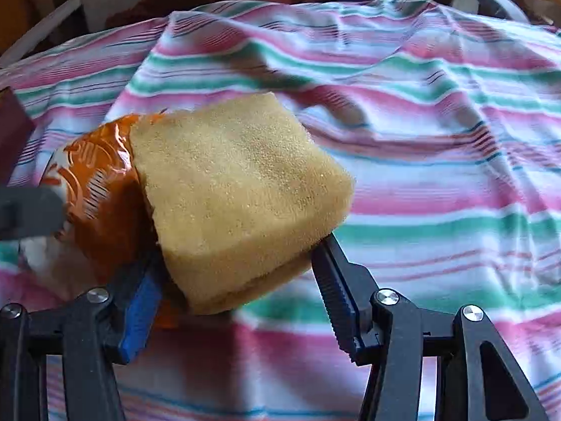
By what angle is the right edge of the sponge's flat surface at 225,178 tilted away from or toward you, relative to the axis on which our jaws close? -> Toward me by 2°
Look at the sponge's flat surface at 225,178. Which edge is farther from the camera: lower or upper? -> The upper edge
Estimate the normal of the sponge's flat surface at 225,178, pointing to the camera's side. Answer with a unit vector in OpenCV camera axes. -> [0.07, -0.60, -0.79]
